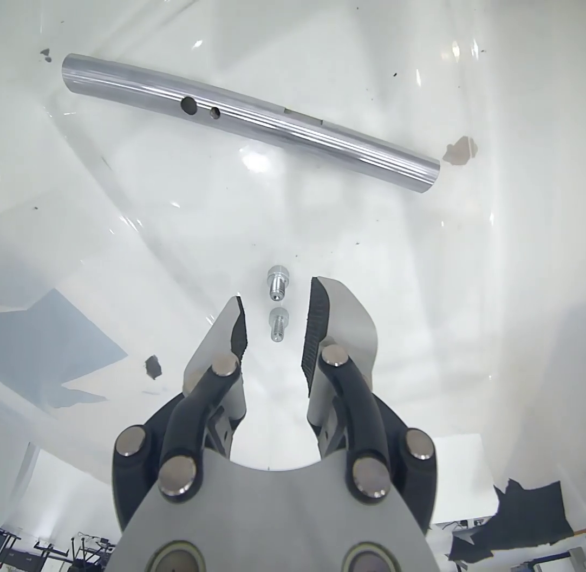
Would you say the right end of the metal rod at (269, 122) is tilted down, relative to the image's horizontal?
Yes
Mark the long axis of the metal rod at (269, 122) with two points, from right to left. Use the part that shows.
(436, 177) and (62, 68)
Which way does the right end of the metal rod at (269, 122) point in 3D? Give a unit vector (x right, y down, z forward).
x=0.96, y=0.24, z=0.14
